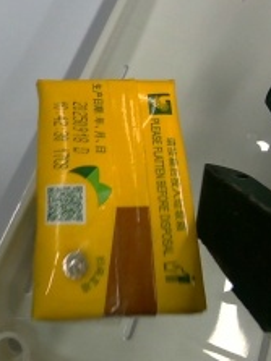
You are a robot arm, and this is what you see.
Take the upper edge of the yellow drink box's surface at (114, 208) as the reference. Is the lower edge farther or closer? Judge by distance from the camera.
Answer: Closer.
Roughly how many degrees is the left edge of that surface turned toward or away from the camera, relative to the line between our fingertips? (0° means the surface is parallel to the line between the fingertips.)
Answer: 2 deg toward the camera.
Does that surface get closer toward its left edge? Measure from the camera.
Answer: Yes.
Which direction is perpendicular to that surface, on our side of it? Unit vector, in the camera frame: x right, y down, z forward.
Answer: [0.22, -0.28, -0.93]
